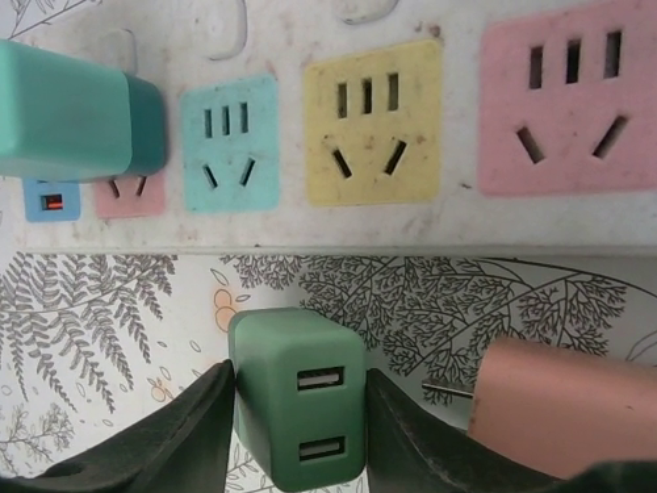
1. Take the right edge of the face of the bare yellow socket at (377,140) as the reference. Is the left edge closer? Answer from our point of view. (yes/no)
no
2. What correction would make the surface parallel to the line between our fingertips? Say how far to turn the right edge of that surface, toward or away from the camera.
turn it 32 deg away from the camera
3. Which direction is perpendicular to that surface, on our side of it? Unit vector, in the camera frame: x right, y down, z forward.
x=-0.50, y=0.04, z=-0.87
